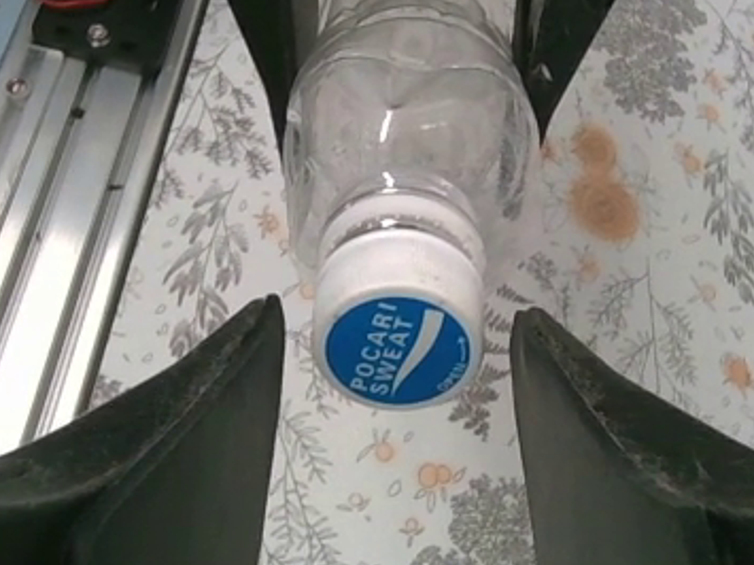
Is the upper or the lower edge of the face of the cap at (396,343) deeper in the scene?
the lower edge

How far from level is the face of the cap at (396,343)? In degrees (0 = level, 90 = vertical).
61 degrees

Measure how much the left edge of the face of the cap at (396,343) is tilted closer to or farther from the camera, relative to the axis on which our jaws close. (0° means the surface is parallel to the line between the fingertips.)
farther from the camera by 1 degree

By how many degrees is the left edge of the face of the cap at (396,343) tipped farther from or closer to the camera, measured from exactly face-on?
farther from the camera by 2 degrees

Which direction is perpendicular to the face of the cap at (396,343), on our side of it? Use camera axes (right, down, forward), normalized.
(-0.04, 0.59, -0.81)

